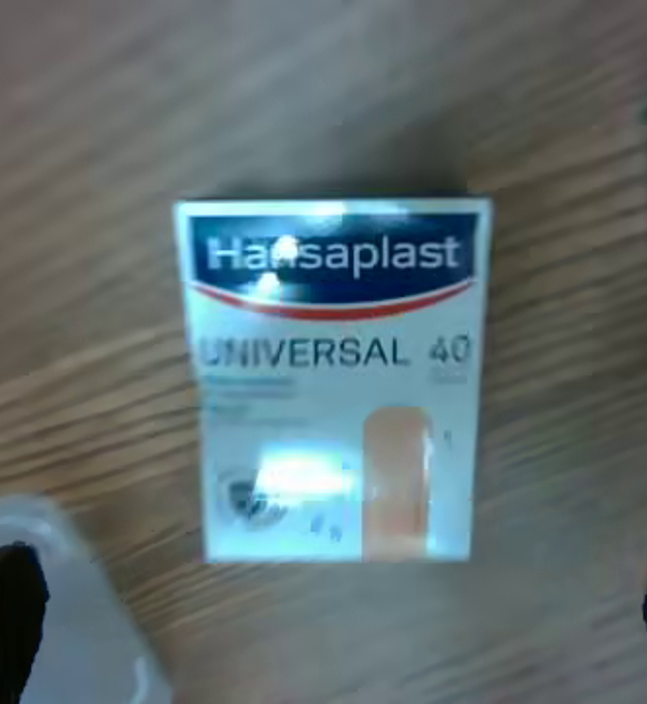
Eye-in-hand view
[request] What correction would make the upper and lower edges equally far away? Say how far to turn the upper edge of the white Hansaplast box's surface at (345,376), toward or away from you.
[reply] turn it 20° away from me
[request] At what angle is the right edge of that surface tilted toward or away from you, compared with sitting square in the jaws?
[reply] 1° away from me
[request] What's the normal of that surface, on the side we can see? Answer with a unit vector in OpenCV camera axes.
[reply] x=-0.02, y=0.30, z=-0.95
